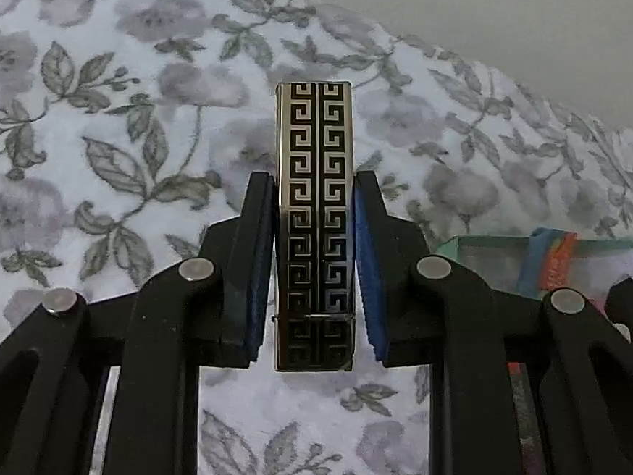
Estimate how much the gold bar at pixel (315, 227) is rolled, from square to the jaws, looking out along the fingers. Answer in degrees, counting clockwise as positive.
2
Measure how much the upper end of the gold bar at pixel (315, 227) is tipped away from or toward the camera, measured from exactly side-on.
4° away.
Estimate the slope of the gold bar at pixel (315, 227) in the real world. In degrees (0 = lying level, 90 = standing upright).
17°.
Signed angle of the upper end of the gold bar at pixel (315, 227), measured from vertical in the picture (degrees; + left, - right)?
-2
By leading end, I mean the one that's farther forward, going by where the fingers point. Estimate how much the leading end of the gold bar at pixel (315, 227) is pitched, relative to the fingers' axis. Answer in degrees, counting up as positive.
51
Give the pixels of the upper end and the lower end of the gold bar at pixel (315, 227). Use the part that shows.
(319, 82) and (310, 370)
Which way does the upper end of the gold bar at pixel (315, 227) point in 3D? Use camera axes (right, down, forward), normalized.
x=0.03, y=-1.00, z=0.04
